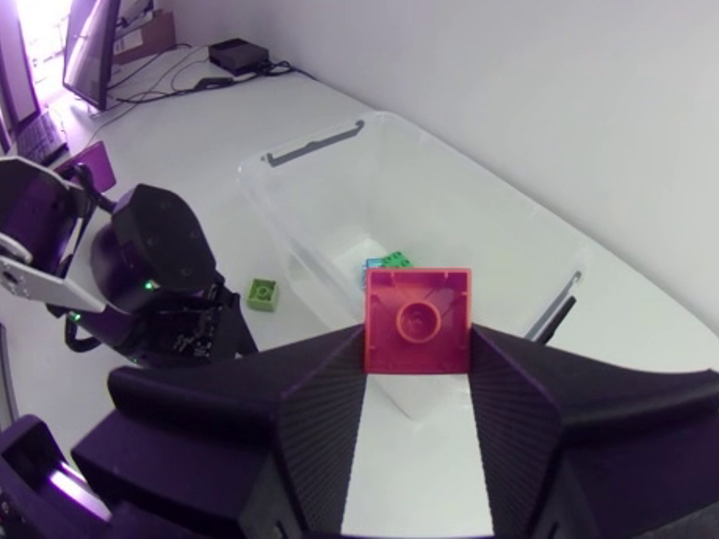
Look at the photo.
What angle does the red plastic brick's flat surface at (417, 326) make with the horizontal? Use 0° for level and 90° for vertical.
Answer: 30 deg
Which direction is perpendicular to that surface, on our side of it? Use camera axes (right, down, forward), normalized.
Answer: [-0.15, -0.18, -0.97]
